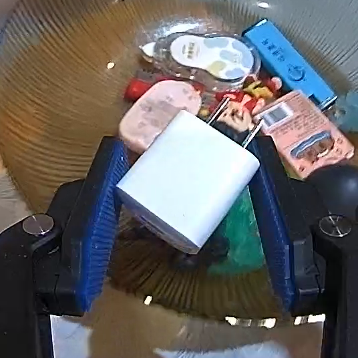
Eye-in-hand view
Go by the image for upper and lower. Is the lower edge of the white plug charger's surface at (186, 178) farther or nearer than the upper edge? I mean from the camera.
nearer
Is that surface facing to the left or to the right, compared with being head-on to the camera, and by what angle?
0 degrees
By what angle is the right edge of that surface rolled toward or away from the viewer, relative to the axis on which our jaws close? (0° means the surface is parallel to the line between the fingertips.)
toward by 1 degree
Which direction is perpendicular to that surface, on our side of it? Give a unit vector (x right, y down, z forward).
(-0.02, -0.29, -0.96)
